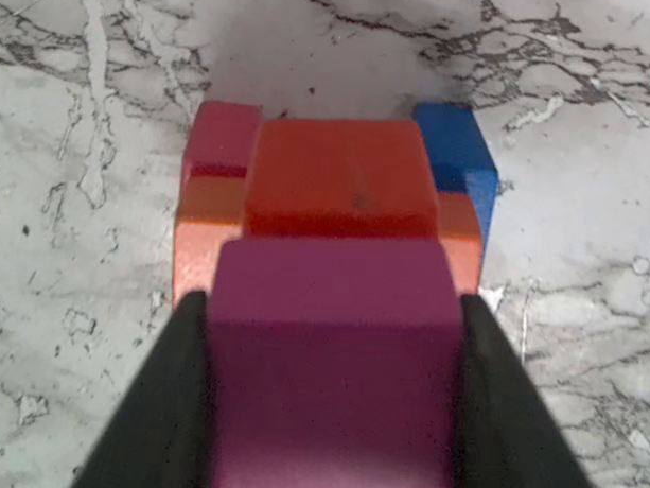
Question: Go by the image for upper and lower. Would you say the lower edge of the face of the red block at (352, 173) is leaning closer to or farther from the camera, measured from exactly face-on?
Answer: Closer to the camera

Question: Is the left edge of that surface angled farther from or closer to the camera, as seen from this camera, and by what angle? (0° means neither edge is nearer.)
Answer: 3 degrees closer to the camera

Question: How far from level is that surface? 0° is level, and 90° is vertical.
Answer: 85 degrees

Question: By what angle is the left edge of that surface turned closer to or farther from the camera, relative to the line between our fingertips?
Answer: 1 degree closer to the camera

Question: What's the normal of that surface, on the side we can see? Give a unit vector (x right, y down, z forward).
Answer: x=0.01, y=-0.79, z=-0.61

